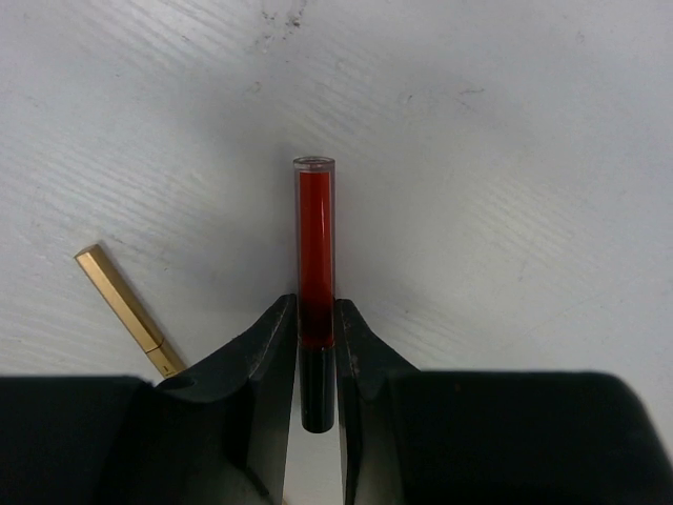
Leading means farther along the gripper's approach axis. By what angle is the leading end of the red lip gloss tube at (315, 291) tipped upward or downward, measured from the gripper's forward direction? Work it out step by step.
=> Ends: upper (315, 157); lower (316, 433)
Axis, lower to upper (right, down, forward): [0.01, -0.94, -0.34]
Fingers: [0.00, -0.76, 0.65]
Result: upward by 60°
